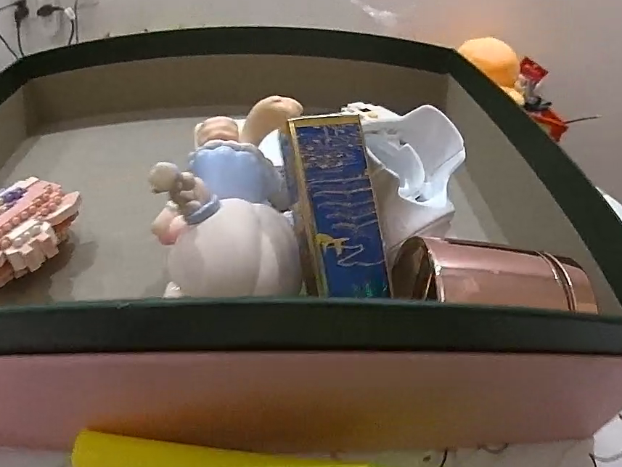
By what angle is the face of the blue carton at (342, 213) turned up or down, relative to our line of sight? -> 10° up.
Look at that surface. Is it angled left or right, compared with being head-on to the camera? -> Right.
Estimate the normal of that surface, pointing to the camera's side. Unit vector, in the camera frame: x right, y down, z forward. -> [0.20, -0.13, -0.97]
